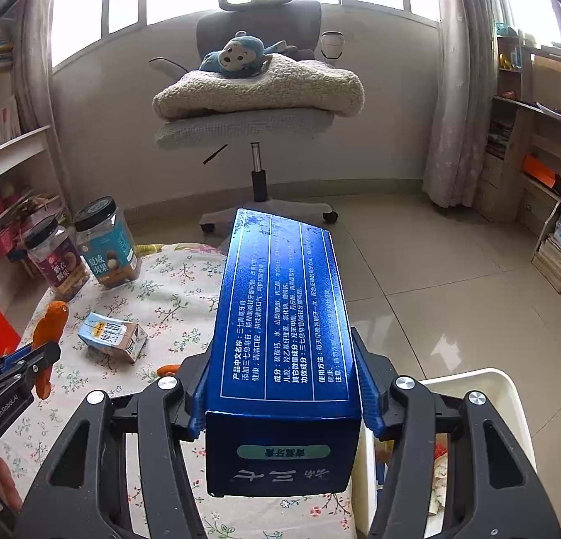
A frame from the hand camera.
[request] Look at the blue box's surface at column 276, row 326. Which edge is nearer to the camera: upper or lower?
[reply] lower
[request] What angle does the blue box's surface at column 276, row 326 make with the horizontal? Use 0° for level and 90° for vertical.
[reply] 17 degrees
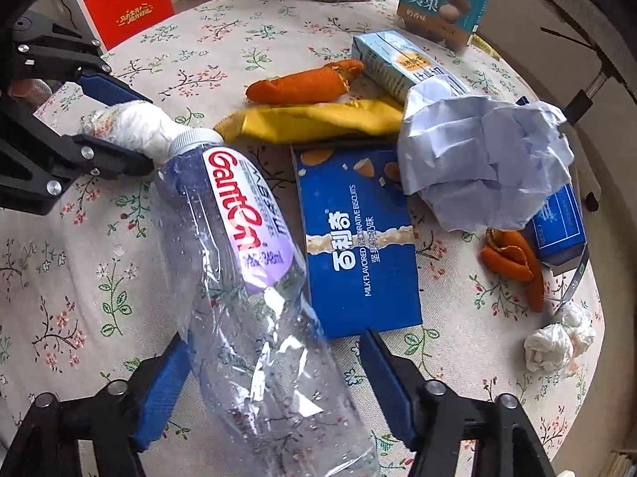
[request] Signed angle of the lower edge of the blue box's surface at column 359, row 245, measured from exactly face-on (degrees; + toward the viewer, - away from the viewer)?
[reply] 18
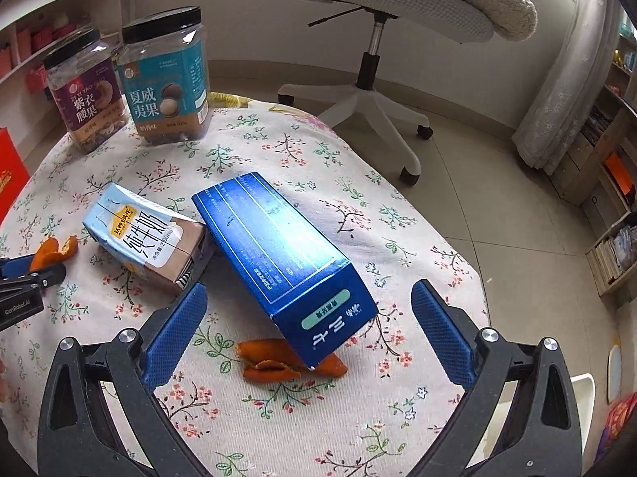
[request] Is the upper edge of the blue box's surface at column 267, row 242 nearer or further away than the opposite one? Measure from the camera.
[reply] further away
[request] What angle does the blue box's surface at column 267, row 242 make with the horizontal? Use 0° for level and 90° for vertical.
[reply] 6 degrees
